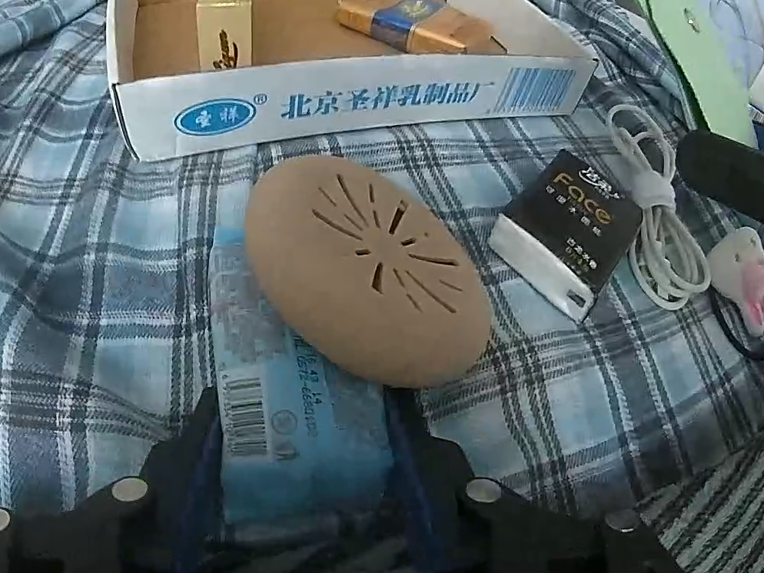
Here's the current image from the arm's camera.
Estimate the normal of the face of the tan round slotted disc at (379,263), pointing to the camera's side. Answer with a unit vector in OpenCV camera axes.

[0.53, -0.58, -0.61]

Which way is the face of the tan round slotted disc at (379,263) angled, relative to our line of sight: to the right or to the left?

right

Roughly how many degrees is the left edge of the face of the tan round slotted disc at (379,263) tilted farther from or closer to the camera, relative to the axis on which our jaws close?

25 degrees closer

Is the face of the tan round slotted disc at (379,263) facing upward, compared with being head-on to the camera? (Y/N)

Y

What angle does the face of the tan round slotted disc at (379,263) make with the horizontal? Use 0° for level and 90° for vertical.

24 degrees

